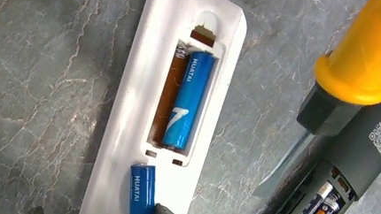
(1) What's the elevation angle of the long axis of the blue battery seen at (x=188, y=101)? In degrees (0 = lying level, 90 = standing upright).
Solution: 6°.
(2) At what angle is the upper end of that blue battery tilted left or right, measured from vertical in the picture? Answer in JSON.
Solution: {"direction": "right", "degrees": 20}
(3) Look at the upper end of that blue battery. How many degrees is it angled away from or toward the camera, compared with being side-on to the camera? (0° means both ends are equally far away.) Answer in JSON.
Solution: {"direction": "away", "degrees": 7}
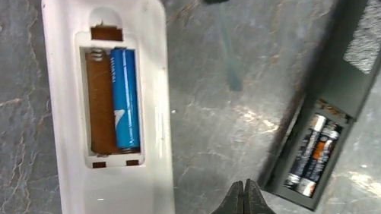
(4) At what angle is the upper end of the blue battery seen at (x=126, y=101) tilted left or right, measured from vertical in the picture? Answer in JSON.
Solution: {"direction": "left", "degrees": 4}
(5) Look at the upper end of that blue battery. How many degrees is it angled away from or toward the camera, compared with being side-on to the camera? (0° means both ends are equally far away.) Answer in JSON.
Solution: {"direction": "toward", "degrees": 1}
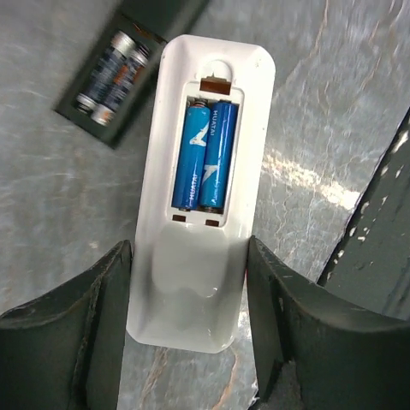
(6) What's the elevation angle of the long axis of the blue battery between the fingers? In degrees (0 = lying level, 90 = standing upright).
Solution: 2°.
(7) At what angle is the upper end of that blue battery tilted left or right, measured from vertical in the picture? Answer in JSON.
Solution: {"direction": "right", "degrees": 8}
